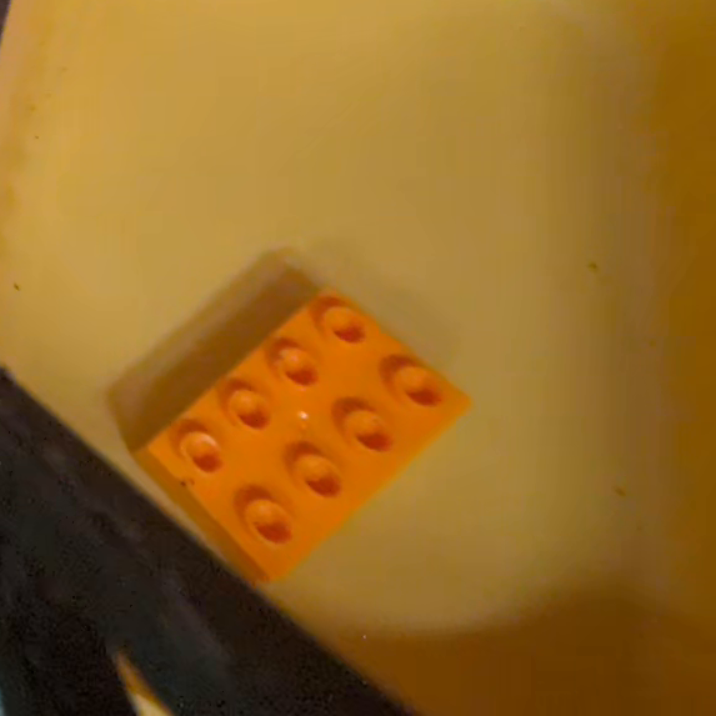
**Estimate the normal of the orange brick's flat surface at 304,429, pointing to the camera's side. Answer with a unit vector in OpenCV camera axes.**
[0.31, -0.25, -0.92]

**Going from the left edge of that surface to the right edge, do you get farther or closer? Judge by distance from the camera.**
Farther

